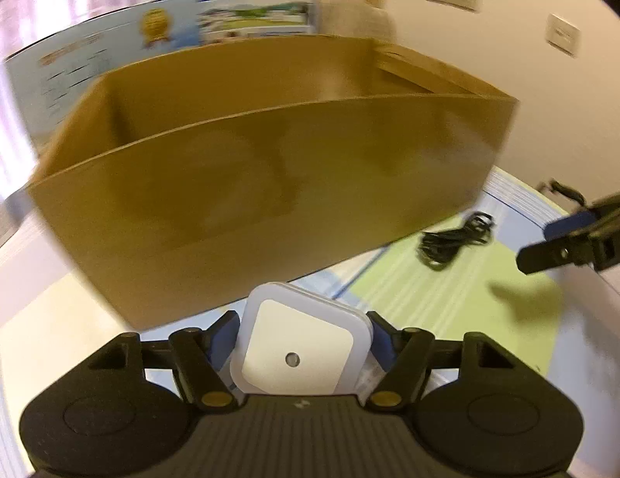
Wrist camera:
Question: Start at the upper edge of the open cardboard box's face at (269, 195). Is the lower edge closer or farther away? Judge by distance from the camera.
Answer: Farther away

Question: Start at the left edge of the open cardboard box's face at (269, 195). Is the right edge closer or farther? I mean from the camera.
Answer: Farther

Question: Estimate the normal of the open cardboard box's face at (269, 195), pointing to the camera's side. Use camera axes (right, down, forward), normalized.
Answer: x=0.44, y=0.69, z=-0.58

